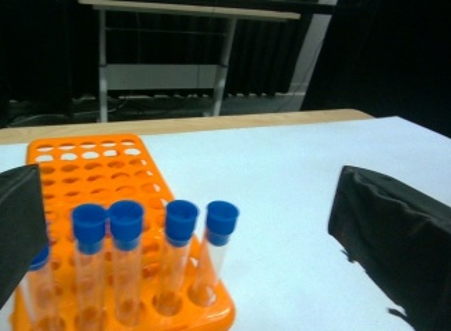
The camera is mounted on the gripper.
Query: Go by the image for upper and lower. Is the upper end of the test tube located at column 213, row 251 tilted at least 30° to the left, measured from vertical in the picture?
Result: no
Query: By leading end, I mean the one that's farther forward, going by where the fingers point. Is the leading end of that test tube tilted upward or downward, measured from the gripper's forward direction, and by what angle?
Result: downward by 73°
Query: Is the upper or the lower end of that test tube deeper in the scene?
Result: the lower end
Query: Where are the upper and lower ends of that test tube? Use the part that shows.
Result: column 225, row 202 and column 199, row 304
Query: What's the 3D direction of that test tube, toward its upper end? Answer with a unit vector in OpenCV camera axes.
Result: [0.19, -0.82, -0.54]
